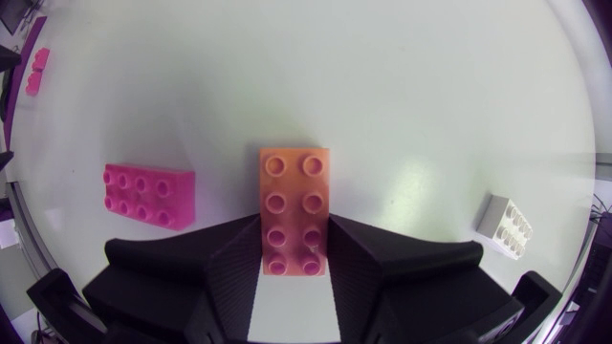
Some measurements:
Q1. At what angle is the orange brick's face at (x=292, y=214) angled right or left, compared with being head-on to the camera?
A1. Left by 4 deg

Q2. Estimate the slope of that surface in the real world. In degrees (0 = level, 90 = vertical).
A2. 2 deg

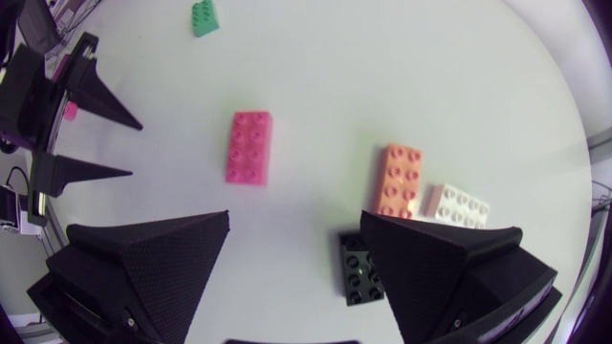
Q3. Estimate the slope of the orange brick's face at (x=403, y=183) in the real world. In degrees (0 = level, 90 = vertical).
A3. 2 deg

